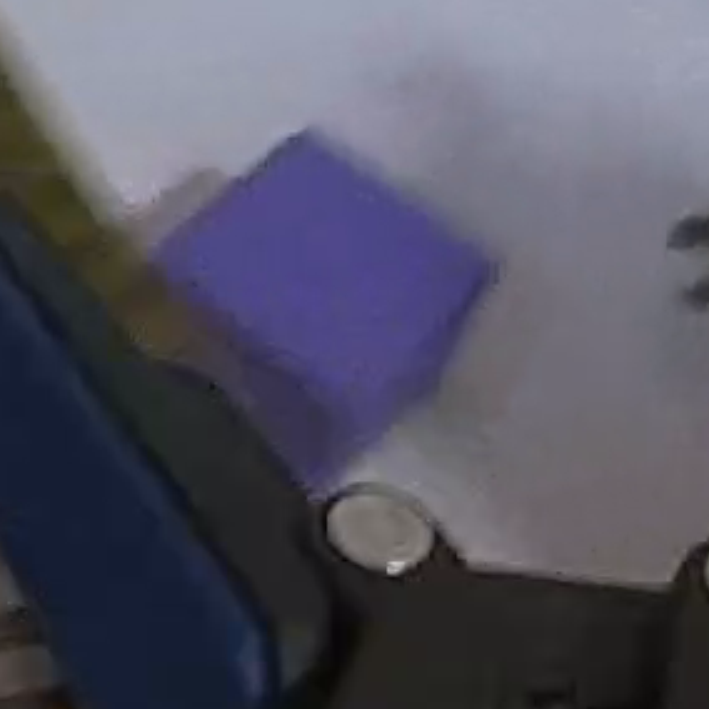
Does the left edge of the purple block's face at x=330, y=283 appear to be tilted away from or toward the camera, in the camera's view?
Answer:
toward the camera
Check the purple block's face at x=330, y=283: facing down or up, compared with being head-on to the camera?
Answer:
up
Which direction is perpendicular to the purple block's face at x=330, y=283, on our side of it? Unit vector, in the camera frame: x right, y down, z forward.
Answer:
[0.37, -0.49, -0.79]
